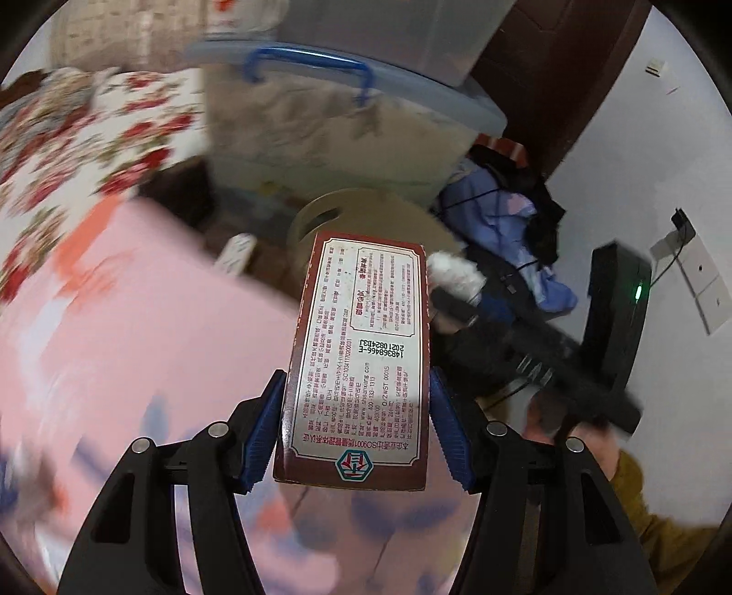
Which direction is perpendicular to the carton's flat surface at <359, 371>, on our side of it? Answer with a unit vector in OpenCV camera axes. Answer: x=0.12, y=-0.52, z=-0.84
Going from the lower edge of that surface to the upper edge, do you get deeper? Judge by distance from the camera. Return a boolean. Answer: true
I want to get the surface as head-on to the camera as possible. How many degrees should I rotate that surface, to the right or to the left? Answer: turn it to the left by 6 deg
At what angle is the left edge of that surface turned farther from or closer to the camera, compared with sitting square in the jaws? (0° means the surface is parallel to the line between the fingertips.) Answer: closer to the camera by 5 deg
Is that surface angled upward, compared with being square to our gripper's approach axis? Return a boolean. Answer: true
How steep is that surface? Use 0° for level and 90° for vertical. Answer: 9 deg
